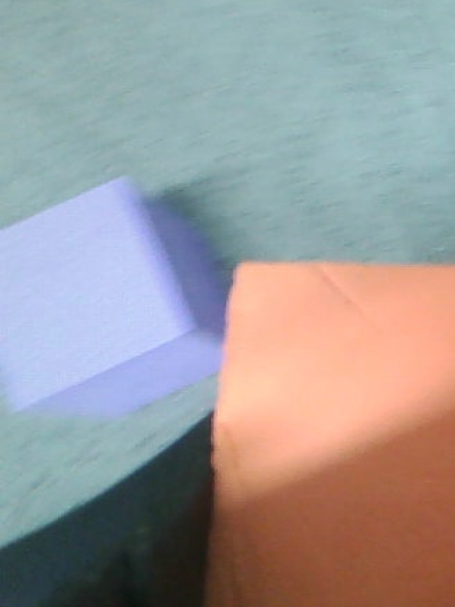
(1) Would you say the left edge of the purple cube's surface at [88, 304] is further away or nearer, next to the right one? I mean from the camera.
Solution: Further away.
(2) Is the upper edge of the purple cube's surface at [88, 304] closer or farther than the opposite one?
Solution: Farther.
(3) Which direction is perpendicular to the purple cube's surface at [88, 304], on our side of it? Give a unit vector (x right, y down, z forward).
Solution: [-0.37, -0.19, -0.91]
